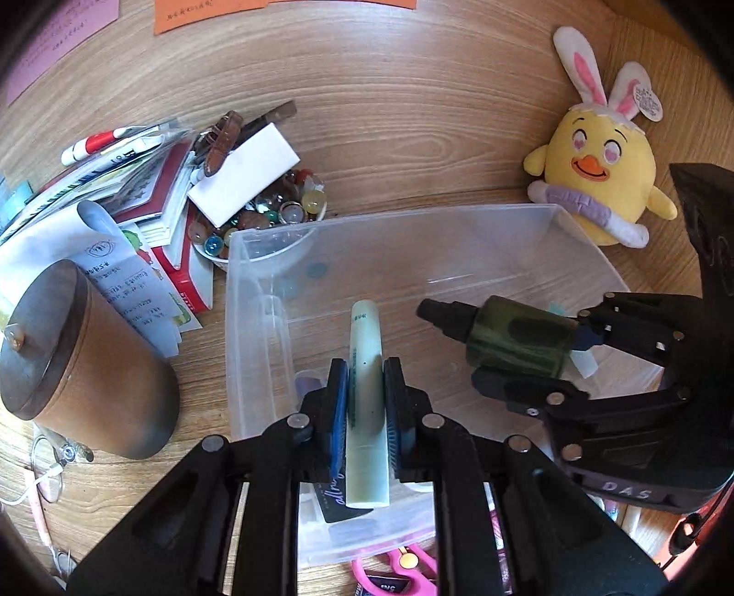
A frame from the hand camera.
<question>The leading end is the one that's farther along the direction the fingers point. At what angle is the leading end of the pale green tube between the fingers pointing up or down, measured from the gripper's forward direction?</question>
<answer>37° up</answer>
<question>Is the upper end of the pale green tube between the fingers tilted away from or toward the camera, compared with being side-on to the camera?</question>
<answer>away</answer>
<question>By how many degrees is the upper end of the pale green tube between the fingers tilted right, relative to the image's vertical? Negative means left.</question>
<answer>-1</answer>
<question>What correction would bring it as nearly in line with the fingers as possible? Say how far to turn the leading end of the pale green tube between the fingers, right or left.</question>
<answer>turn it 1° right</answer>
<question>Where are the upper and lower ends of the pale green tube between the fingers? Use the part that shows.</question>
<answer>(365, 300) and (368, 508)</answer>
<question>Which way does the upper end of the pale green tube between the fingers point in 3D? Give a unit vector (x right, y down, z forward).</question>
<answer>[-0.01, -0.79, 0.61]</answer>
